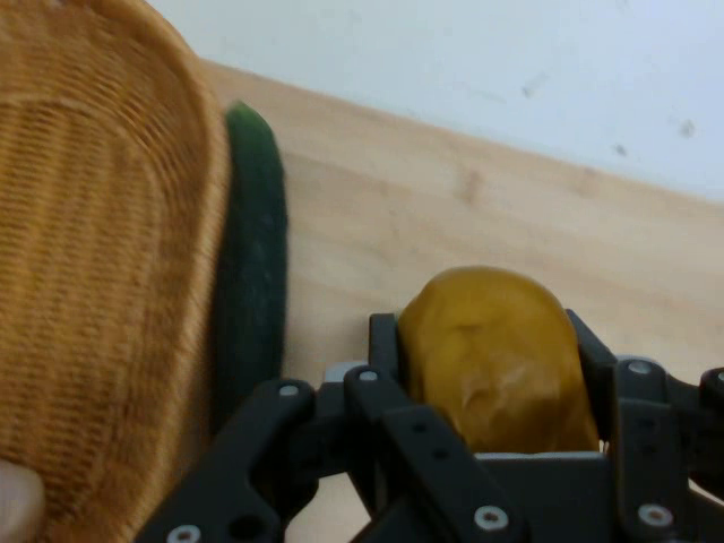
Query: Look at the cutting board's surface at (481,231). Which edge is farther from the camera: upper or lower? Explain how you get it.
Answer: Normal (right, down, forward): [0.04, -0.30, -0.95]
Result: Upper.
